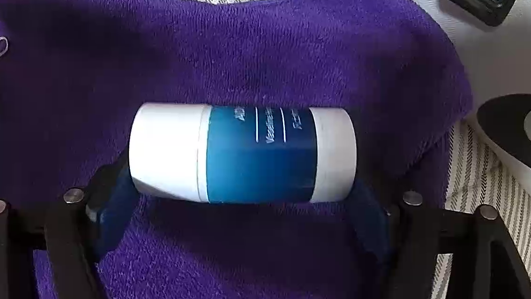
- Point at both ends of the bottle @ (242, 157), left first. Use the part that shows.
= (128, 151) and (356, 154)
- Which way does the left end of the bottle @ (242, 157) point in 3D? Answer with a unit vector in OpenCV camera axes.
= (-1.00, 0.00, -0.08)
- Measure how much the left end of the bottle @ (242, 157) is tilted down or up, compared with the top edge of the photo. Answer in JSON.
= {"direction": "up", "degrees": 1}
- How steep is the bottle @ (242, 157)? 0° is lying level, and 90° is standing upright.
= 0°
